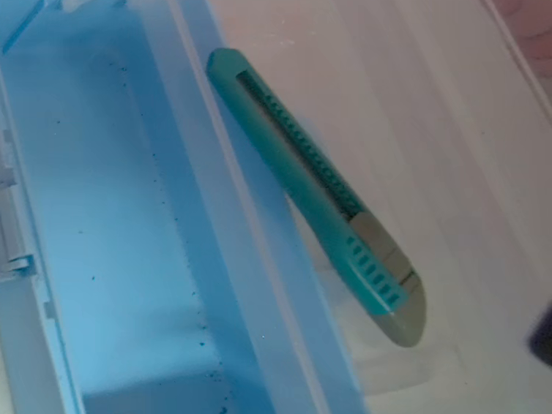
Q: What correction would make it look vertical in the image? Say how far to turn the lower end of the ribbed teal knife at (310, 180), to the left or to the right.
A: Turn it 36 degrees to the left.
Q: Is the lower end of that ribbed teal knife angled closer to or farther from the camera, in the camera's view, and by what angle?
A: 10 degrees farther from the camera.
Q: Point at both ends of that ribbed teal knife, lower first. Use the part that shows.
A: (426, 343) and (216, 49)
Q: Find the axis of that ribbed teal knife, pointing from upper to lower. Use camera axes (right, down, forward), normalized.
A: [0.48, 0.86, 0.18]
